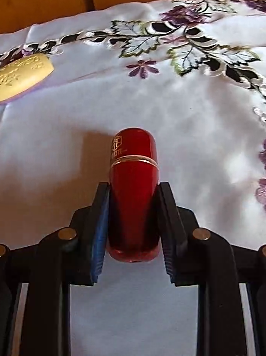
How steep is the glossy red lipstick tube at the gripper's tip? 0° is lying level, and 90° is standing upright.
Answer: 2°
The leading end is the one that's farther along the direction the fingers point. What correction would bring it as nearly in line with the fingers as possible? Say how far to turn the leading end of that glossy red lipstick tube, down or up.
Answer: Turn it down by 37°
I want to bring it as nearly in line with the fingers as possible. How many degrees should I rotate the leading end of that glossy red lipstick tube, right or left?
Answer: Turn it left by 3°
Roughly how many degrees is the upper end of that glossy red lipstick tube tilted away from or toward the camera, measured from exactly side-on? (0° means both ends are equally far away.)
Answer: Away by 24°
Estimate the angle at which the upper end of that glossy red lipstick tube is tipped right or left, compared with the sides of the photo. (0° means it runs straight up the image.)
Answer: Right by 2°
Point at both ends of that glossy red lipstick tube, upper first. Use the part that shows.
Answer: (136,127) and (131,262)
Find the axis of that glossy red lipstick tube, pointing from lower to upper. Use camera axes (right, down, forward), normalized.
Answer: [0.04, -0.90, 0.44]
